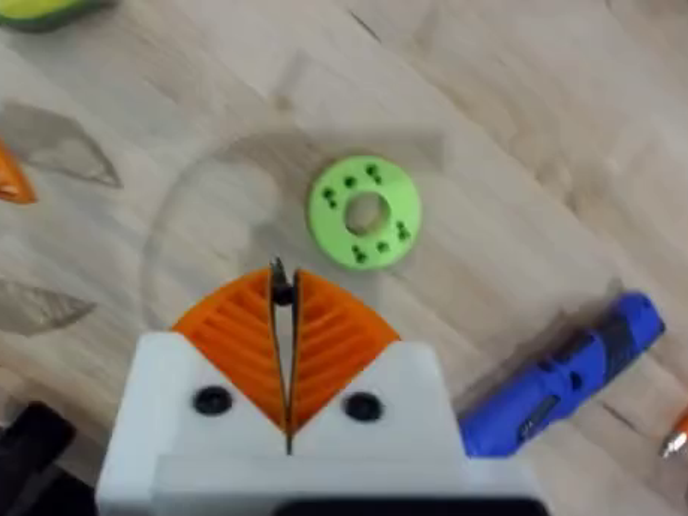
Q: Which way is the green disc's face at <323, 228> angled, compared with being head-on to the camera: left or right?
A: Right.
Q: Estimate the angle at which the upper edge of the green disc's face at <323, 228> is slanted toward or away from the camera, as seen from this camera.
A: Toward the camera by 8 degrees.
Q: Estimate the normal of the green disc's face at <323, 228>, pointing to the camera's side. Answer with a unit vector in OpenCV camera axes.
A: [0.18, 0.19, -0.97]
